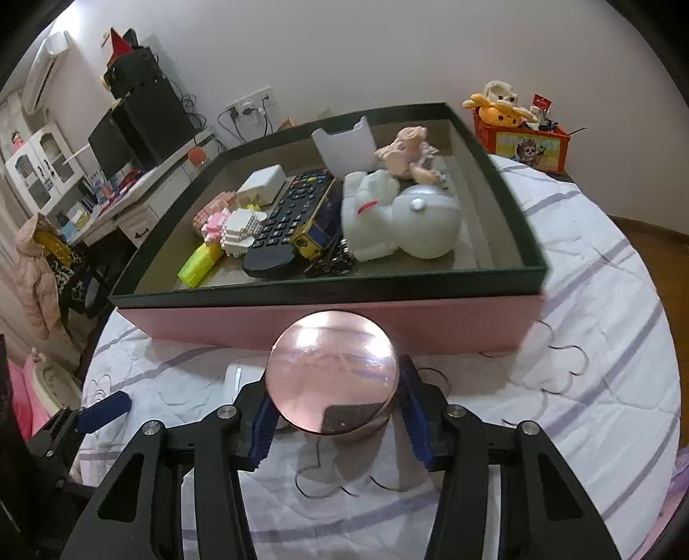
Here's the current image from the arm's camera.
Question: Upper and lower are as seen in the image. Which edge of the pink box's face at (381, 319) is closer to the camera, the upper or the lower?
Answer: upper

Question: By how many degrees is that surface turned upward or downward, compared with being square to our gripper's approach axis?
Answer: 39° down

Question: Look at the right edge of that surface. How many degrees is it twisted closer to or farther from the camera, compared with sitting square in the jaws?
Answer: 8° closer

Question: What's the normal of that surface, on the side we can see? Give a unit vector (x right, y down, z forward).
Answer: x=-0.14, y=0.76, z=-0.63

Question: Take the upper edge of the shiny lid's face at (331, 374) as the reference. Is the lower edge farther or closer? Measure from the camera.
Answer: closer

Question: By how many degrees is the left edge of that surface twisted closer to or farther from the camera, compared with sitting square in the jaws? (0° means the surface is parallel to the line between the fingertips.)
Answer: 9° farther

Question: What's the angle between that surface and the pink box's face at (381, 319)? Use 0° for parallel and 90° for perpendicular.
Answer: 84°

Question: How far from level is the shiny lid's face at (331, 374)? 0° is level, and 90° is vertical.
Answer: 8°

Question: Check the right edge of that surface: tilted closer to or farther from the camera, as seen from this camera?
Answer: closer

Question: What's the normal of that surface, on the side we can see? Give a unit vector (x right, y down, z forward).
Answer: x=-0.14, y=-0.57, z=-0.81

